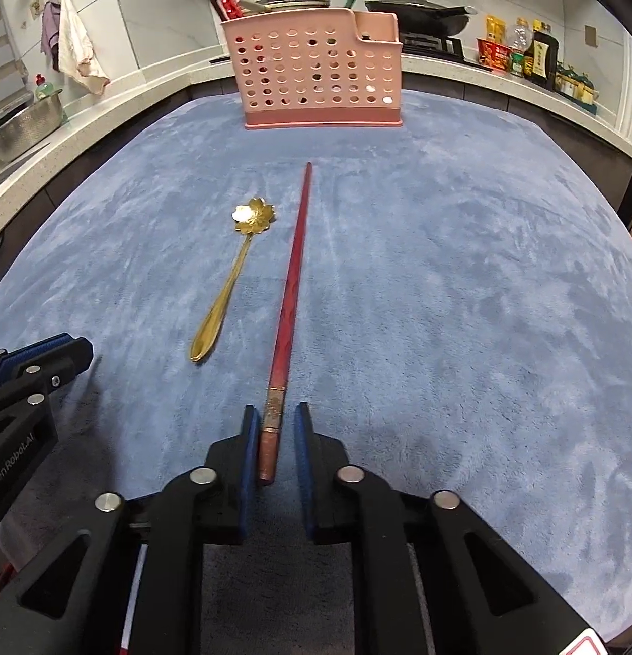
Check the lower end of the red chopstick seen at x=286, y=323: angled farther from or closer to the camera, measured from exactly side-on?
Closer
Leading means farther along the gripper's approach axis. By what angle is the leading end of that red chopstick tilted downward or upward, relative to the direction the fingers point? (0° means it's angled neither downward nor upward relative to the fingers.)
43 degrees up
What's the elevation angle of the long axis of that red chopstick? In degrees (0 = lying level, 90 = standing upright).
1 degree
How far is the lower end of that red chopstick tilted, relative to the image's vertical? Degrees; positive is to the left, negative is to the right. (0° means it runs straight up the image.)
8
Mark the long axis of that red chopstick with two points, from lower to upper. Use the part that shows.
x=262, y=484 and x=309, y=162
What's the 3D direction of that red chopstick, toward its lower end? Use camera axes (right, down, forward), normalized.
x=-0.07, y=0.82, z=-0.57
